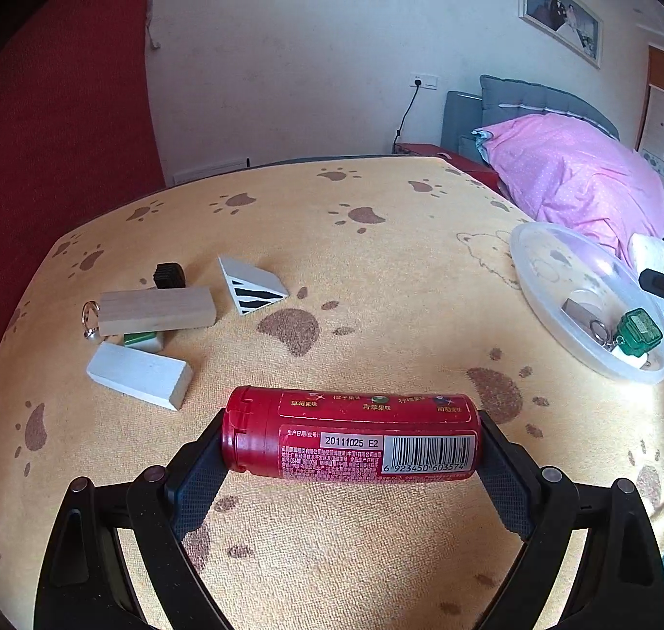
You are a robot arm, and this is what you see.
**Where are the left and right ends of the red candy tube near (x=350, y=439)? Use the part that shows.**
(x=222, y=426) and (x=480, y=439)

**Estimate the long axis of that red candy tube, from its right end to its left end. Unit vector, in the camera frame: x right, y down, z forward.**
[-1.00, -0.06, 0.05]

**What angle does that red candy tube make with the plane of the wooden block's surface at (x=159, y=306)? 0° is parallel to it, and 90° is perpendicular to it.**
25 degrees

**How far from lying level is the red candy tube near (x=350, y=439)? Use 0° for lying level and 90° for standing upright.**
0 degrees

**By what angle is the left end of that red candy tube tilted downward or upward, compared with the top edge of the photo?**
3 degrees up

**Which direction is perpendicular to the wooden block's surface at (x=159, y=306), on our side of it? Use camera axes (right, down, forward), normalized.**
[0.43, -0.69, -0.58]

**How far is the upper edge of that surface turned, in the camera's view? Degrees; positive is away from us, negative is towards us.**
46

